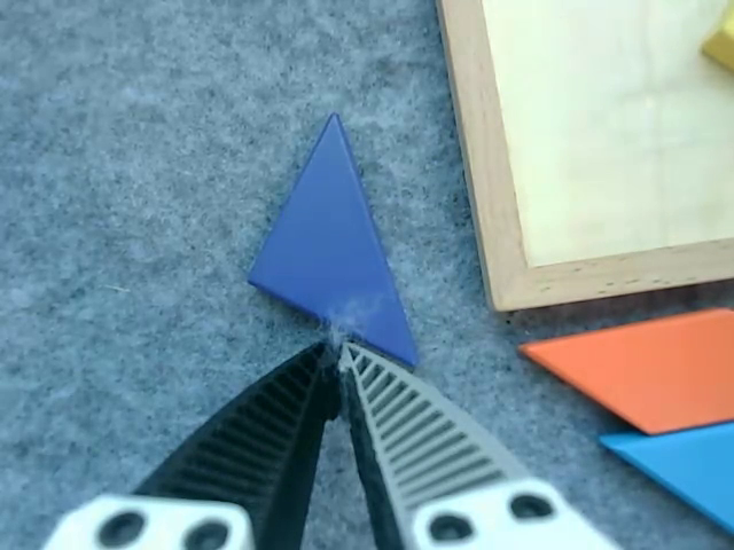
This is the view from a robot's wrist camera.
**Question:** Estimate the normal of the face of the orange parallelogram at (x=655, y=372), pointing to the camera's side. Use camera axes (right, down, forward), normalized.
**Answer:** x=-0.10, y=-0.08, z=-0.99

